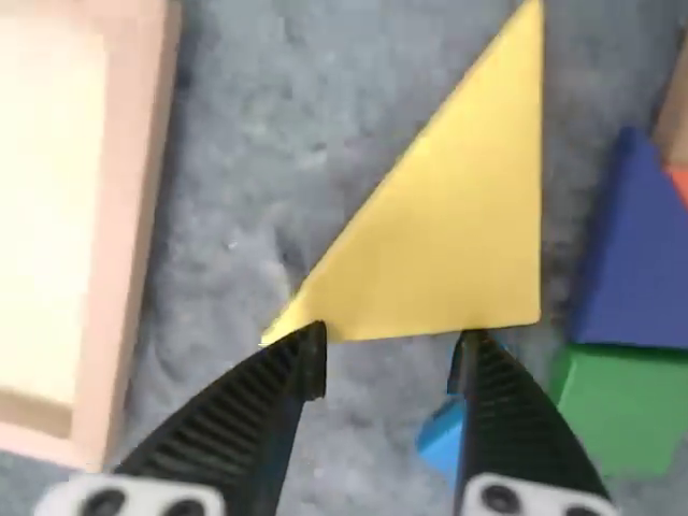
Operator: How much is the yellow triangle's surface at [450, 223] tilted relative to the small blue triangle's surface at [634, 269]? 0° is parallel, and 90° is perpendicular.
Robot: 4°.
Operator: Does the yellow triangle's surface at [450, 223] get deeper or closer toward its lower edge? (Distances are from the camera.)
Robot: Deeper.
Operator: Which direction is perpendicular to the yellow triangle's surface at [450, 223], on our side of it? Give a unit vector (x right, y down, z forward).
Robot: (-0.04, 0.40, -0.92)
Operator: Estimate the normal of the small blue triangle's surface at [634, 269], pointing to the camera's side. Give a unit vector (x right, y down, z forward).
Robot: (-0.09, 0.36, -0.93)
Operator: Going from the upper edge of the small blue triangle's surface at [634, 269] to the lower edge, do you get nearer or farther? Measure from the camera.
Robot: Farther.
